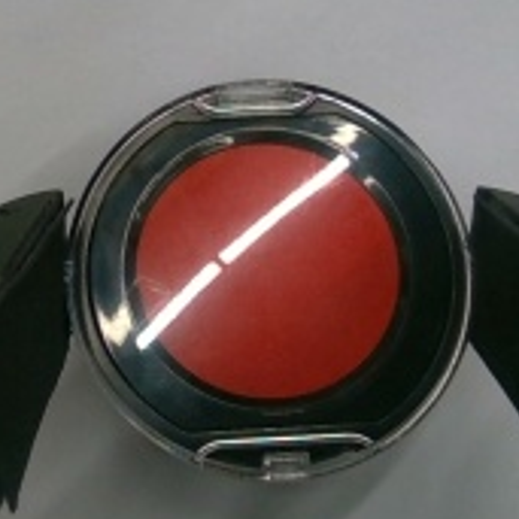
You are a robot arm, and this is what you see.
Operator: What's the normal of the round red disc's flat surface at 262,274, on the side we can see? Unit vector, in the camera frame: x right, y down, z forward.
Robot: [0.06, -0.24, -0.97]
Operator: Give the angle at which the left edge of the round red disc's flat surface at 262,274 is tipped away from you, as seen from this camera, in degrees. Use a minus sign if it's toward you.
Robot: -4
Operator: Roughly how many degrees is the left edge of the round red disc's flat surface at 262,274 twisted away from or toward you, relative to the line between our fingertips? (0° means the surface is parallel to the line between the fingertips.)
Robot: away from me by 1°
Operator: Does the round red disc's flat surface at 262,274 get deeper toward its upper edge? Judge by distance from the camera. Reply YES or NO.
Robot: YES
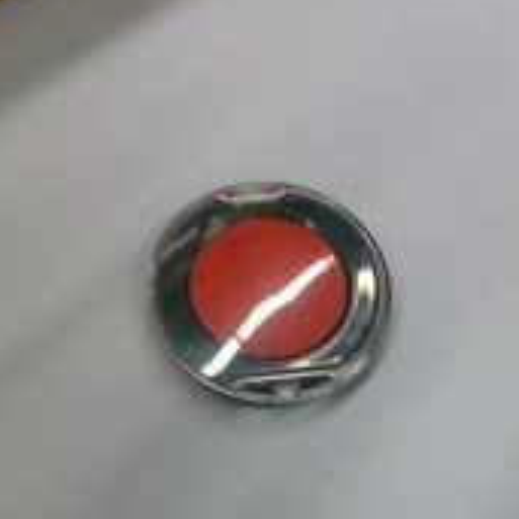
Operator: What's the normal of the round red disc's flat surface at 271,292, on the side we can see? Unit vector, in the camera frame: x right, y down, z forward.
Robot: [0.04, -0.47, -0.88]
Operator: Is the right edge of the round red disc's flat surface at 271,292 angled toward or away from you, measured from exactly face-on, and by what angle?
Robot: away from me by 4°
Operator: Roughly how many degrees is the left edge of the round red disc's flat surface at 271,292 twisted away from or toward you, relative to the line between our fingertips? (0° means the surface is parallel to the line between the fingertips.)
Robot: away from me by 4°
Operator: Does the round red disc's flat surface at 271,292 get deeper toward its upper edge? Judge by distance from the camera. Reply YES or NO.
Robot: YES
